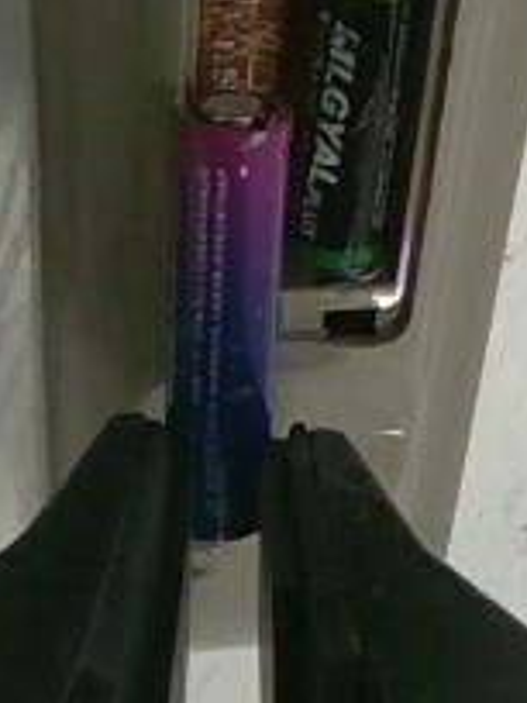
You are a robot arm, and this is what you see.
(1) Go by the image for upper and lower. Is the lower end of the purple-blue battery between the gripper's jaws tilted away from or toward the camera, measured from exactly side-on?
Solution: Away from the camera
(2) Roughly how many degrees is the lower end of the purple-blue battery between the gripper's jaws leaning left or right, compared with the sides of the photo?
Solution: 4° left
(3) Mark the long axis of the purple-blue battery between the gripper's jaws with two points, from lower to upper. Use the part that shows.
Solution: (x=213, y=543) and (x=242, y=95)
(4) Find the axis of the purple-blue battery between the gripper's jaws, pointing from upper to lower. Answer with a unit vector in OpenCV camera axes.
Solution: (-0.07, 0.91, 0.40)
